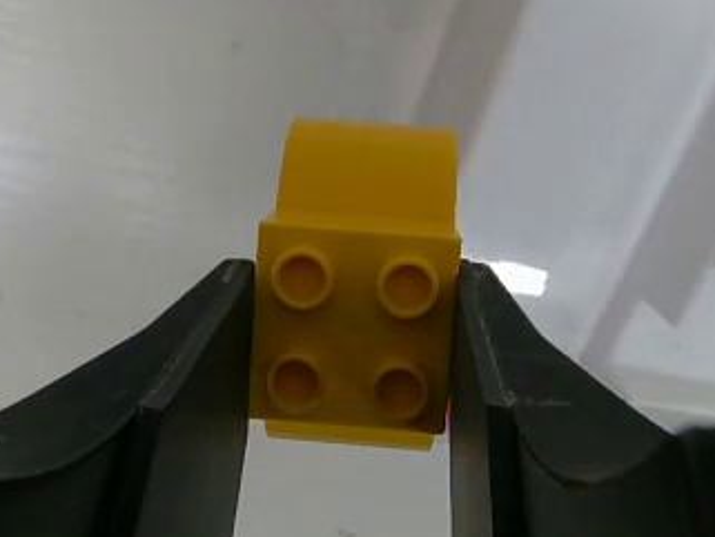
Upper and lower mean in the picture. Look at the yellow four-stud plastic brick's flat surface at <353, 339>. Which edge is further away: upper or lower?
The lower edge.
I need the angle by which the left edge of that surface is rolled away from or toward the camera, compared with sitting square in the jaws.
Away from the camera by 1 deg.
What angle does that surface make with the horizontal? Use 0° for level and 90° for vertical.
28 deg.
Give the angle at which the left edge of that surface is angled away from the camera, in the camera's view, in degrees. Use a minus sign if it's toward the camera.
3
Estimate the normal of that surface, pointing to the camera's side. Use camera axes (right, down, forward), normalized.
[-0.04, 0.13, -0.99]
